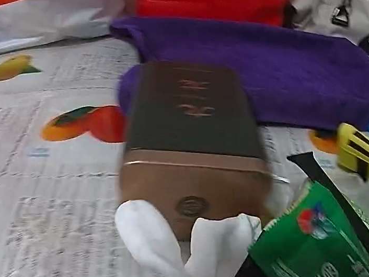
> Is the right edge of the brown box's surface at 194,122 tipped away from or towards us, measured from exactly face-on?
Away
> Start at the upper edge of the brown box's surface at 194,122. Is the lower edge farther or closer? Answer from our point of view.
Closer
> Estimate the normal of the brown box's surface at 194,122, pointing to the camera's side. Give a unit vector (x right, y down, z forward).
[0.09, -0.78, -0.62]
